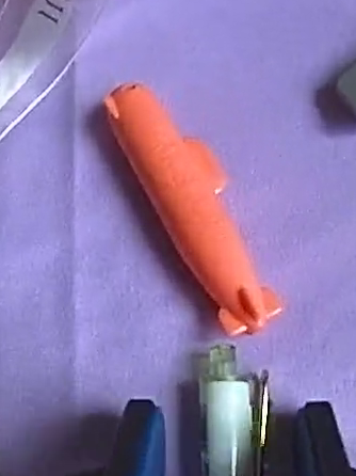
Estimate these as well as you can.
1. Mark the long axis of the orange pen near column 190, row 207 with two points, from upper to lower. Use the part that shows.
column 124, row 83 and column 258, row 330
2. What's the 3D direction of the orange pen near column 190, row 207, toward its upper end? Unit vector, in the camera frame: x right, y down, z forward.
[-0.44, -0.83, 0.36]
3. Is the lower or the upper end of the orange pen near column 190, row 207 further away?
the upper end
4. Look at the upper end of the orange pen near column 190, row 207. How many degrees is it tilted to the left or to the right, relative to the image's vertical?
to the left by 28 deg
